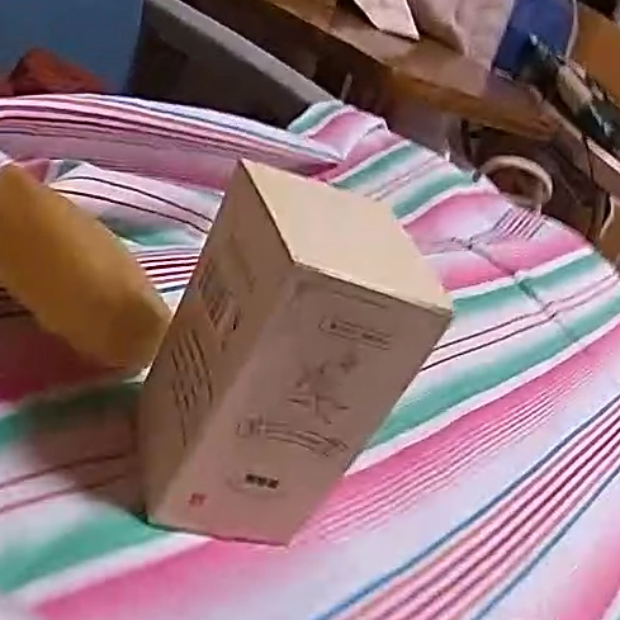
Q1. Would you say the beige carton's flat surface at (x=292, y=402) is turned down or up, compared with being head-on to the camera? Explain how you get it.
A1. Normal (right, down, forward): (0.27, 0.58, -0.77)
Result: Down

